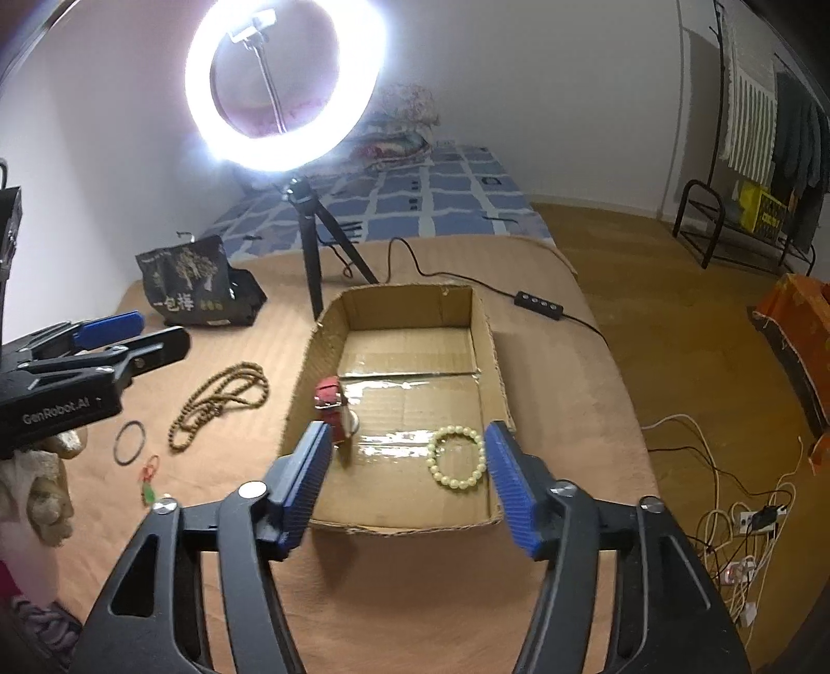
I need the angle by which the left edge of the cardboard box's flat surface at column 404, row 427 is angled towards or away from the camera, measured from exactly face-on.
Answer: away by 6°
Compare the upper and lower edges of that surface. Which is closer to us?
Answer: lower
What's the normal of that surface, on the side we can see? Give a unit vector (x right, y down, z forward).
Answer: (-0.07, -0.72, -0.69)
